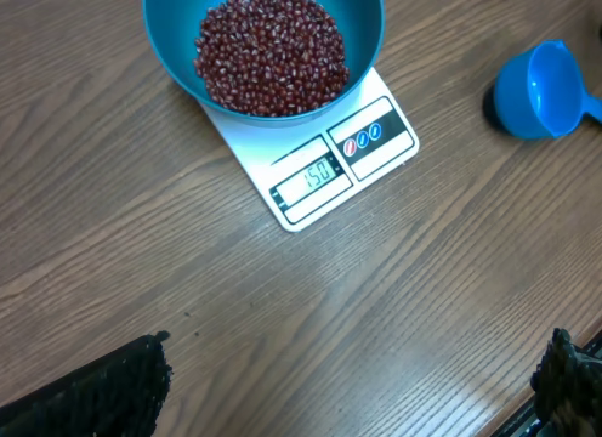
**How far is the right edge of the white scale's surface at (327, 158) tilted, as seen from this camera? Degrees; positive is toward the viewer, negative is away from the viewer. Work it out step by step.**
Normal (right, down, forward): (0.06, -0.03, -1.00)
Result: -7

